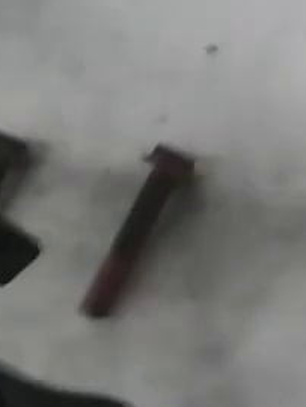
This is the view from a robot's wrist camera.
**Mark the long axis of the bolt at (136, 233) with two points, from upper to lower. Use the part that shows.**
(178, 151) and (92, 317)

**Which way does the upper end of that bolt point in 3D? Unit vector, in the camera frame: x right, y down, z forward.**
[0.45, -0.89, 0.02]

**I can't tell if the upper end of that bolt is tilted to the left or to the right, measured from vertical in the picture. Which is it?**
To the right.

